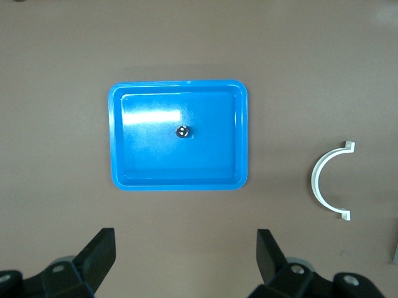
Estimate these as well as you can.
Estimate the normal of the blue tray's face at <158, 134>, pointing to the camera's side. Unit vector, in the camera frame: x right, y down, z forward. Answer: x=-0.03, y=0.09, z=-1.00
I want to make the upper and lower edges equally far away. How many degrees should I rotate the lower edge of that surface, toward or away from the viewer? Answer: Turn it toward the viewer by 2°.
